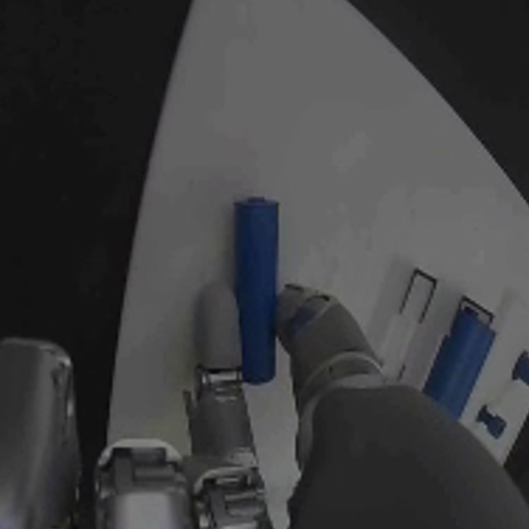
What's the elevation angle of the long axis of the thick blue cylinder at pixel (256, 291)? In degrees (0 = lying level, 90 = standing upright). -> 3°.
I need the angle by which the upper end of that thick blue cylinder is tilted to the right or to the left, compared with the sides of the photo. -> Left by 2°.
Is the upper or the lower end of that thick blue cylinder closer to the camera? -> Upper.
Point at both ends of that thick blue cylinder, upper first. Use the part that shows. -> (253, 198) and (260, 383)
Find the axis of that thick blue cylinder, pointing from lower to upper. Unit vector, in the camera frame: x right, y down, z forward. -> [-0.03, -0.94, -0.33]
